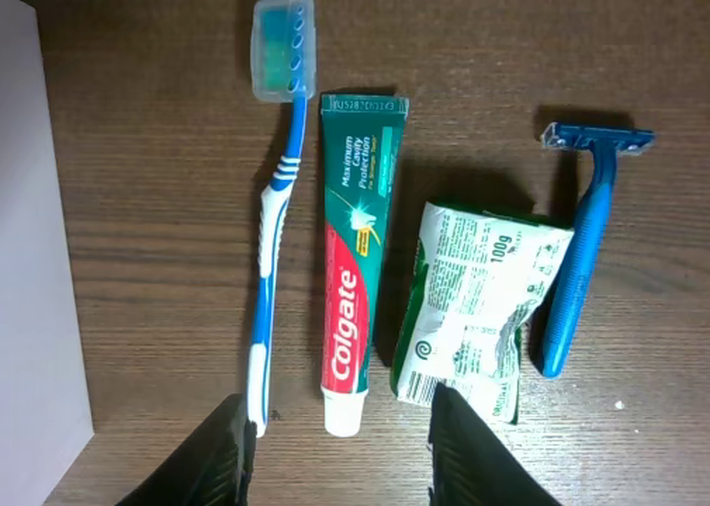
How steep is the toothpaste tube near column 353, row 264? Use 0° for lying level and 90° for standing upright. 6°
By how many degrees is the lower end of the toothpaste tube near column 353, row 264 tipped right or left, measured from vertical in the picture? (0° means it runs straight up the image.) 4° left
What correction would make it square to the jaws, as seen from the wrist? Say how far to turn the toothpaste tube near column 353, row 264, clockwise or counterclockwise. Turn it 3° counterclockwise
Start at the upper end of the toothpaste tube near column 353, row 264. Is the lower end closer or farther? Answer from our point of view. Farther
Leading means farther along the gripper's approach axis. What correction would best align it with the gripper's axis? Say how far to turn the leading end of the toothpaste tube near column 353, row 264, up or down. Turn it 72° down
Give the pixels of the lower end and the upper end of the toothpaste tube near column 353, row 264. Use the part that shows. column 341, row 436 and column 364, row 95
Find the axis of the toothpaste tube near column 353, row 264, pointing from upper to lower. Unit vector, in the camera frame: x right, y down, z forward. (-0.07, 0.99, 0.11)
